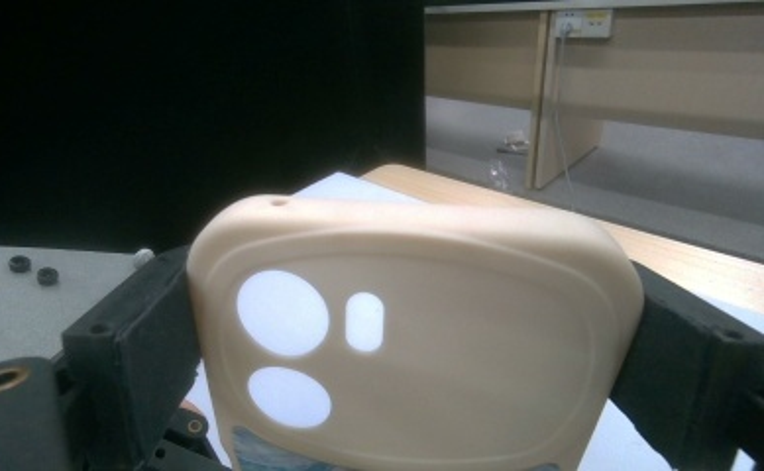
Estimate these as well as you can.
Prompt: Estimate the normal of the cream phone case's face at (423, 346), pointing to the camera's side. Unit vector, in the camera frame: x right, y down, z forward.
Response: x=-0.06, y=0.32, z=-0.94

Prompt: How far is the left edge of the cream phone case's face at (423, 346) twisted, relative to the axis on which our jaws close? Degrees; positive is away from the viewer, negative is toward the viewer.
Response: 8

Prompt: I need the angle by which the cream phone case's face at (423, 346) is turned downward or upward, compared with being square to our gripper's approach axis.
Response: Down by 2°

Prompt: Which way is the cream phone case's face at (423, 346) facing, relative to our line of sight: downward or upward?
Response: Down

